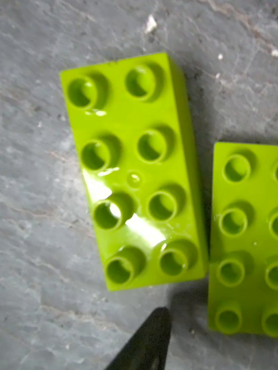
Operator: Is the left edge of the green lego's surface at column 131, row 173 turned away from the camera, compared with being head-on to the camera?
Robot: Yes.
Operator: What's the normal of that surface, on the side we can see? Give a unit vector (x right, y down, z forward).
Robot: [-0.37, 0.16, -0.92]
